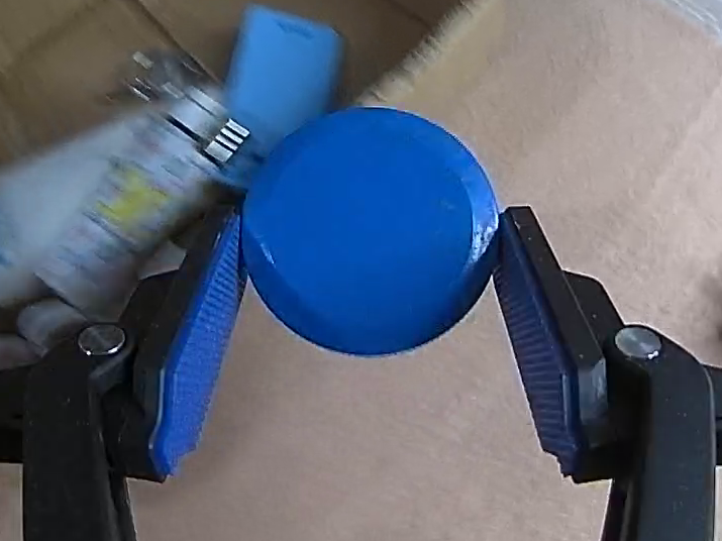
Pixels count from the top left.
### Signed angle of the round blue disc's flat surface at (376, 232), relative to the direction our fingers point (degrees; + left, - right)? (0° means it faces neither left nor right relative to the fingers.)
2

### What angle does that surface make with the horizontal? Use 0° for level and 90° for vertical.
10°.

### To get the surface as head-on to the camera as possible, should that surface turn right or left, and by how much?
Turn it right by 1°.

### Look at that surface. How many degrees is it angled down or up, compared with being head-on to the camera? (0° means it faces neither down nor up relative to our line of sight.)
Up by 10°.

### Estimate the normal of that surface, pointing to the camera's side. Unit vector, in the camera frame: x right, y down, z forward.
[-0.03, -0.11, -0.99]

